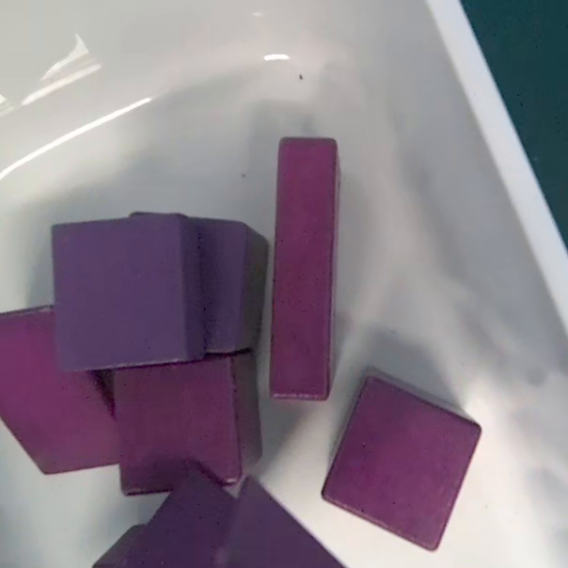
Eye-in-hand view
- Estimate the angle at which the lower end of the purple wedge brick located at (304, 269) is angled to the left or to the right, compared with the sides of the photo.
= 1 deg to the left.
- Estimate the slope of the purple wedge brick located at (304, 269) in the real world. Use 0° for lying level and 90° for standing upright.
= 0 deg.
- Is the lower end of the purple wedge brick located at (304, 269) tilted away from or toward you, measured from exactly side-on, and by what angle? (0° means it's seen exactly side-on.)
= 5 deg toward me.
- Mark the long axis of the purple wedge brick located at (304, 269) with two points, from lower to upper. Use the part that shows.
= (302, 399) and (306, 138)
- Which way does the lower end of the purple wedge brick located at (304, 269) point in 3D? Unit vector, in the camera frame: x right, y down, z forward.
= x=-0.02, y=1.00, z=-0.06
